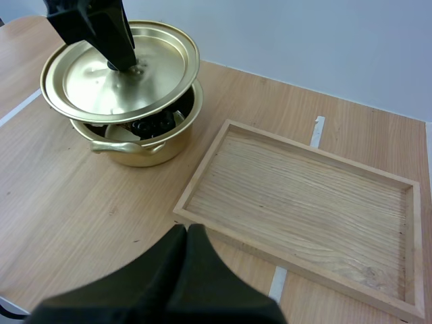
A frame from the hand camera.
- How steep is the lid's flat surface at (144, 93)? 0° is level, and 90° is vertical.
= 5 degrees
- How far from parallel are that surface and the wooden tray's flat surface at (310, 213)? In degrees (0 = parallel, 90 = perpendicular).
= 4 degrees
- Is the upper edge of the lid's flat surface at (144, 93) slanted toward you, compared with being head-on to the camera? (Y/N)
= N
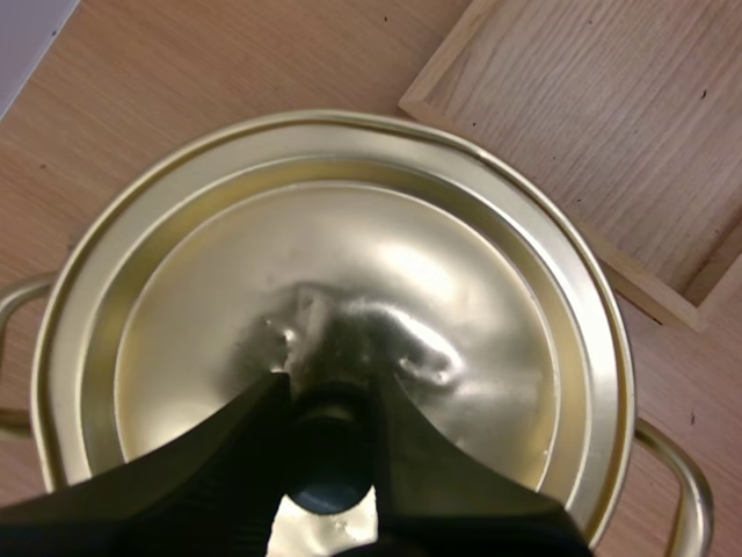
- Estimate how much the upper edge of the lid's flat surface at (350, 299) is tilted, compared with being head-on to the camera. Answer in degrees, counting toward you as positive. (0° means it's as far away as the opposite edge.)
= 8
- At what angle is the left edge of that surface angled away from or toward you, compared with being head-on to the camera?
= 4 degrees away from me
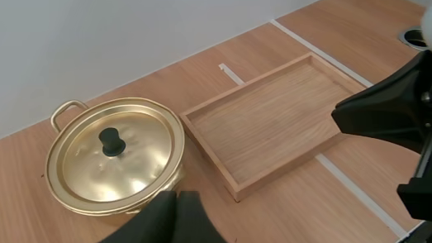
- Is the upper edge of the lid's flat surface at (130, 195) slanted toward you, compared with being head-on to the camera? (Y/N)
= N
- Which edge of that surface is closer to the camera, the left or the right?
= the right edge
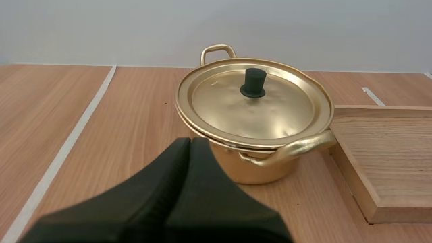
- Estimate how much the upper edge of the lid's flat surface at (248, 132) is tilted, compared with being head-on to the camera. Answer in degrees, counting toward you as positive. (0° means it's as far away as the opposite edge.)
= -50
